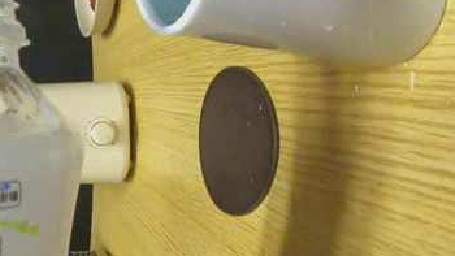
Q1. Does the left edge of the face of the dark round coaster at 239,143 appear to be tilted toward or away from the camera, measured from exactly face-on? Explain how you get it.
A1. Normal (right, down, forward): [-0.85, 0.05, -0.52]
Result: Away

